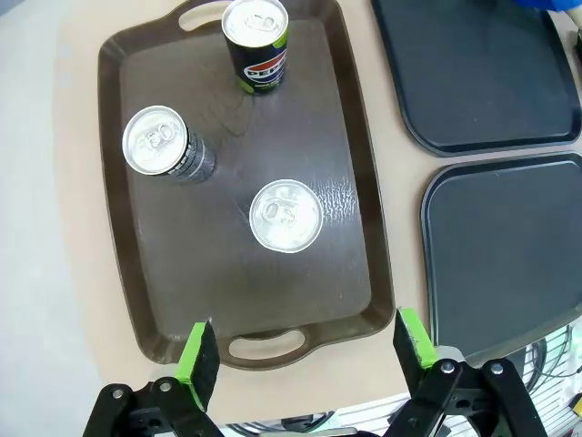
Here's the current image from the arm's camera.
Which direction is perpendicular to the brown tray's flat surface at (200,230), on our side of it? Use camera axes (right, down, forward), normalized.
(0.04, 0.05, -1.00)

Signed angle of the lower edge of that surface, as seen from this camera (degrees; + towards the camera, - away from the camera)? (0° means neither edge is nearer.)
-5

